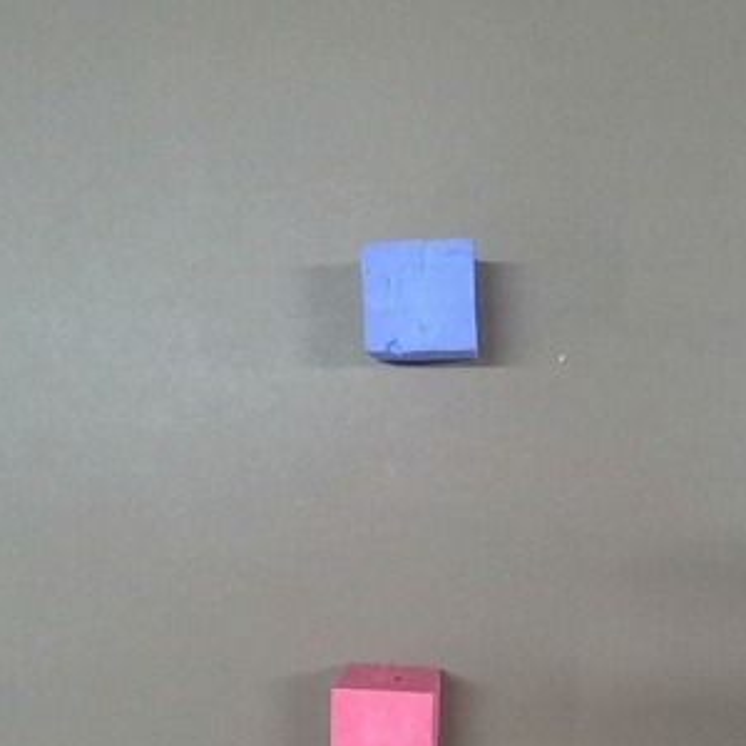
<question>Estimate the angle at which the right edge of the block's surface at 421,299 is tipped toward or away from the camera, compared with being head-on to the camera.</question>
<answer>toward by 4°</answer>
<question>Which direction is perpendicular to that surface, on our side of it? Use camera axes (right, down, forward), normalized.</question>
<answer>x=-0.11, y=-0.06, z=-0.99</answer>
